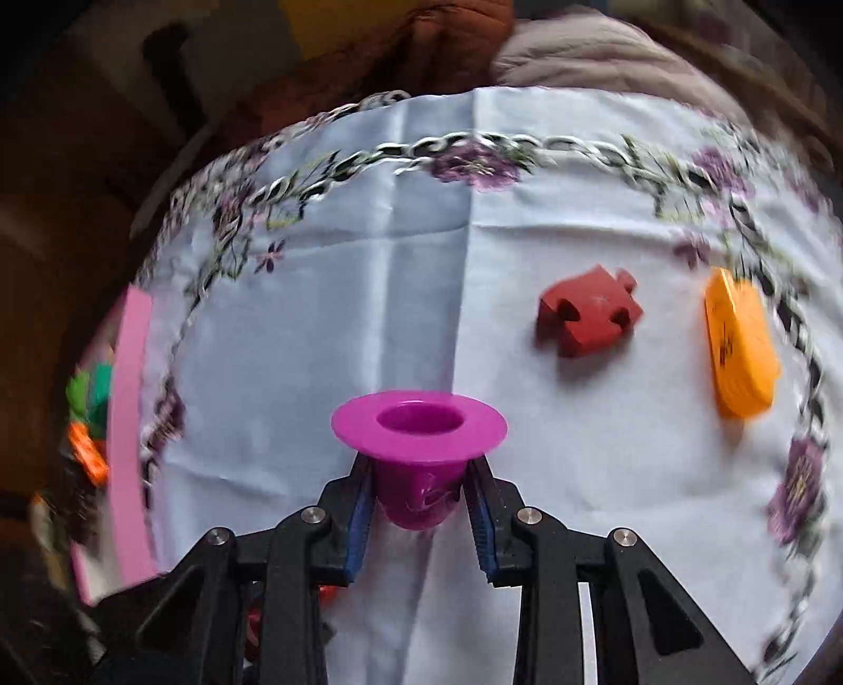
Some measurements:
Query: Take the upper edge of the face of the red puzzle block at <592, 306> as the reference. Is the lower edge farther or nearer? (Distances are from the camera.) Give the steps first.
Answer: Normal (right, down, forward): (-0.25, -0.44, -0.86)
Result: Nearer.
